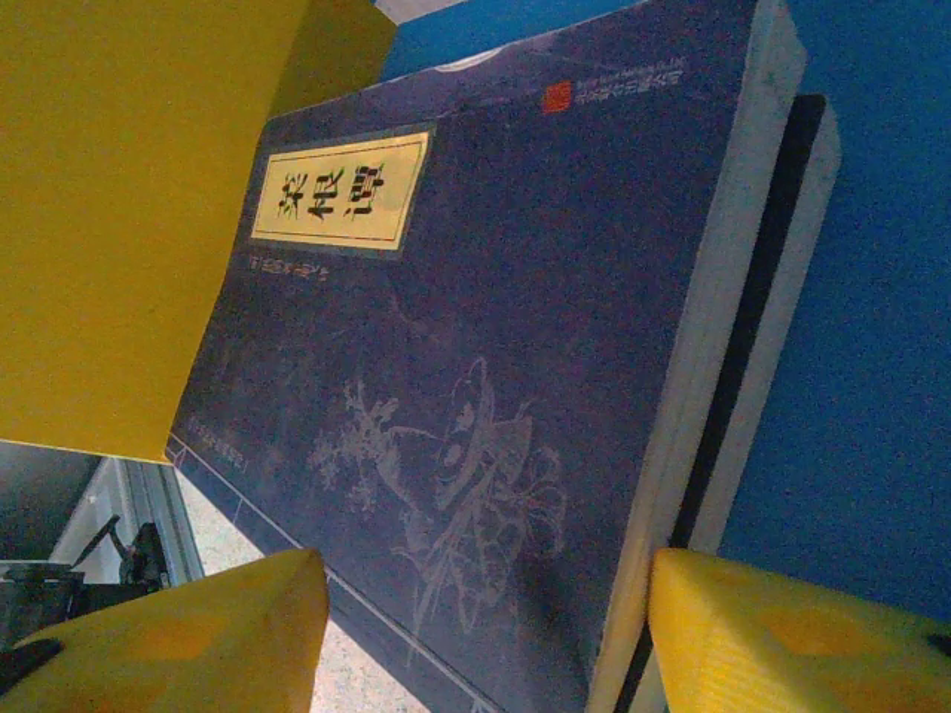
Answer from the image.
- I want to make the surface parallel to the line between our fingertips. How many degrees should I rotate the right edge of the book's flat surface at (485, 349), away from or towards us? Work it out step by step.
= Normal (right, down, forward): (-0.69, -0.18, -0.70)
Line between the fingertips: (1.00, -0.01, -0.01)
Result: Turn it away from us by 43°.
